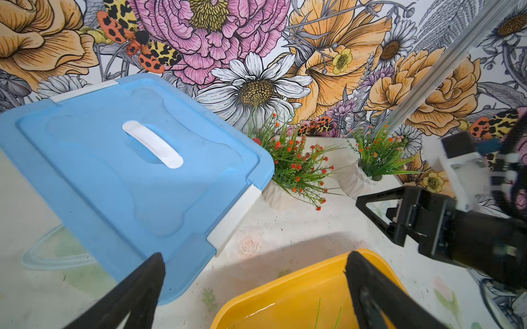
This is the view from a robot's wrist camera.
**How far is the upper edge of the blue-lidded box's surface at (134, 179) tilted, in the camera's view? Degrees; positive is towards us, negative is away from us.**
-37

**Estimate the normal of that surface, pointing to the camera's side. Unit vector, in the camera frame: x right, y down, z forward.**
(0.25, -0.63, -0.73)

